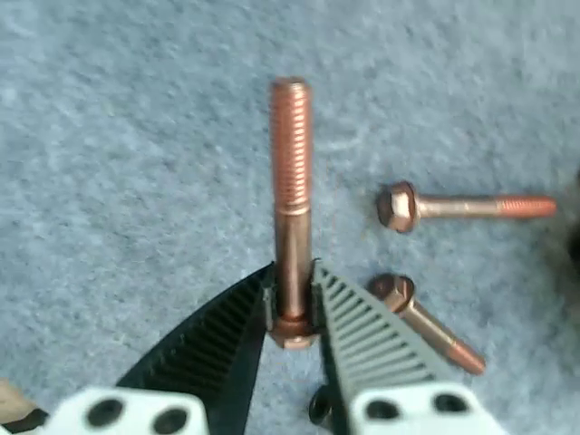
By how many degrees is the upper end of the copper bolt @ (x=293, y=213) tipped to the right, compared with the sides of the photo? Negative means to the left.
-1
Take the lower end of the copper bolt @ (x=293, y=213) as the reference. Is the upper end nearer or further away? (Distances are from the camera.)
nearer
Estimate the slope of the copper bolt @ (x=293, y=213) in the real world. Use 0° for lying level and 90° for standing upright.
1°
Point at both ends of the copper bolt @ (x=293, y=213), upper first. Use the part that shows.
(x=291, y=77) and (x=294, y=347)
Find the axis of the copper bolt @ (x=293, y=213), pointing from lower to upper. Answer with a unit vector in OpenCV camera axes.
[-0.01, -0.95, -0.31]
